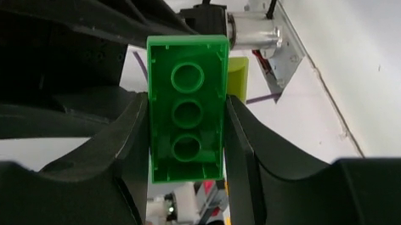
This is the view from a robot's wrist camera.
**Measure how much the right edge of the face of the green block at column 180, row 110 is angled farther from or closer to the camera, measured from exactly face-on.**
1 degree farther from the camera

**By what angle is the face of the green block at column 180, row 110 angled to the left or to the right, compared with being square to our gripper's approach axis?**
3 degrees to the right

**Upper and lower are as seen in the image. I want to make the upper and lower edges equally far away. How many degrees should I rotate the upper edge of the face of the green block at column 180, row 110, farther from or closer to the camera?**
turn it 21 degrees farther from the camera

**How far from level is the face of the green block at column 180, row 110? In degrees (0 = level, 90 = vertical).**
78 degrees

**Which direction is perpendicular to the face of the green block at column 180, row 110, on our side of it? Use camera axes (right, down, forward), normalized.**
[0.07, 0.36, -0.93]

